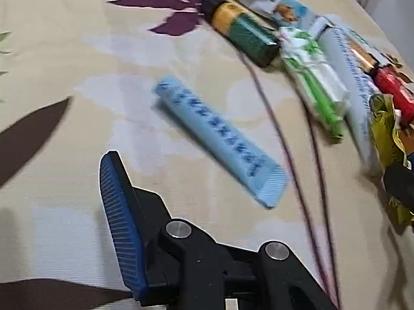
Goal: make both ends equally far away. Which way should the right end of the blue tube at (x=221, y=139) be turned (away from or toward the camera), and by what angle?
turn it toward the camera by 2 degrees

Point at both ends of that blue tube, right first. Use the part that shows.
(x=282, y=196) and (x=157, y=83)

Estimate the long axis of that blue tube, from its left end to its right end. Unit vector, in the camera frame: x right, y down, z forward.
x=0.75, y=0.66, z=0.03

